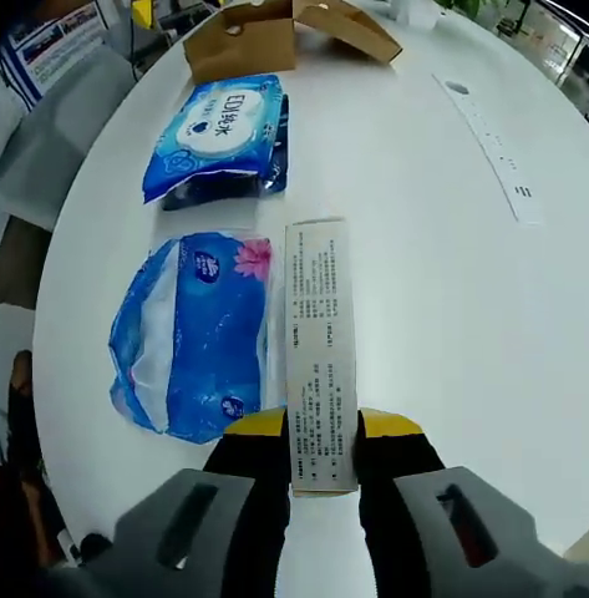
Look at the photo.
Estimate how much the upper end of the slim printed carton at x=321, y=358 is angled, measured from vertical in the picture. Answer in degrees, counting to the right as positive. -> -1
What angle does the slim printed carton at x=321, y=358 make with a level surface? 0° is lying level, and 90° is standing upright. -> 0°.
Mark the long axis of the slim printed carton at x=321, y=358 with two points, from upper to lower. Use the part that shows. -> x=320, y=218 and x=323, y=495
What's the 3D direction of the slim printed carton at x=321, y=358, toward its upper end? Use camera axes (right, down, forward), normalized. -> (0.02, -0.96, 0.27)
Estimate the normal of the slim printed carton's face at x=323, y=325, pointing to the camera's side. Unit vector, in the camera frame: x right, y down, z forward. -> (-0.18, -0.24, -0.95)
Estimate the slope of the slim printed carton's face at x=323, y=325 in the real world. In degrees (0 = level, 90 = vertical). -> 4°.
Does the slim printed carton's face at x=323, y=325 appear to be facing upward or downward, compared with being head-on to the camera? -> Up.
